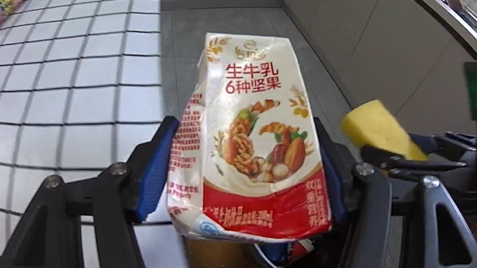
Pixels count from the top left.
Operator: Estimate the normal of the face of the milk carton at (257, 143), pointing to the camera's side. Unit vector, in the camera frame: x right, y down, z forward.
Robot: (-0.02, -0.42, -0.91)
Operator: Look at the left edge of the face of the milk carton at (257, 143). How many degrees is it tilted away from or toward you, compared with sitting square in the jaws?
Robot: Away by 2 deg
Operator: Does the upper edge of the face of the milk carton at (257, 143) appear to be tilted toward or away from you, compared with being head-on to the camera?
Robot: Away
